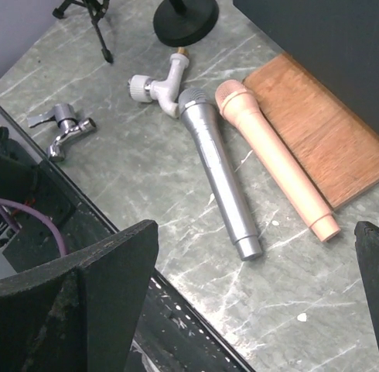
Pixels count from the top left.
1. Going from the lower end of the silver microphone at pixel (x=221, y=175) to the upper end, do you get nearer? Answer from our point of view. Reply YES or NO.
NO
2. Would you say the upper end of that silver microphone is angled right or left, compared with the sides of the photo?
Left
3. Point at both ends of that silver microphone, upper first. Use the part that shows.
(x=188, y=88) and (x=252, y=258)
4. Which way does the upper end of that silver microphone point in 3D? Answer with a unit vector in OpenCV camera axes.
x=-0.29, y=-0.87, z=0.39
